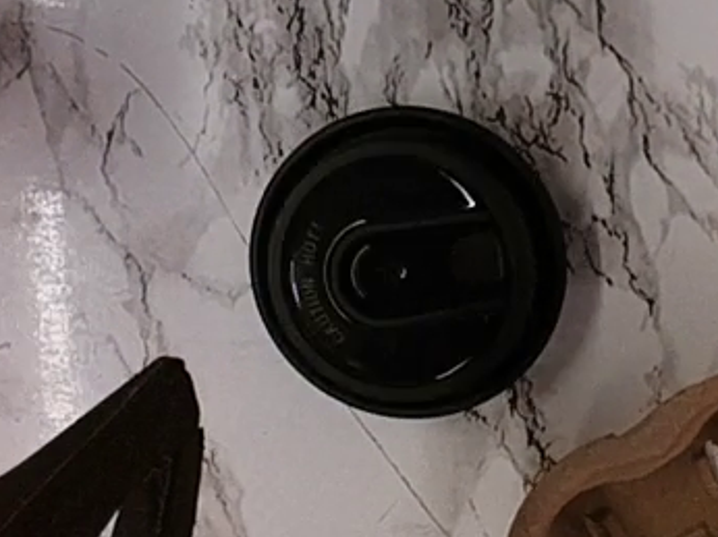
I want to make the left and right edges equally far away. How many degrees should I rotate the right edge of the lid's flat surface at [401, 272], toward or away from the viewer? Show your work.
Normal (right, down, forward): x=-0.01, y=0.20, z=-0.98
Result: Turn it 3° toward the viewer.

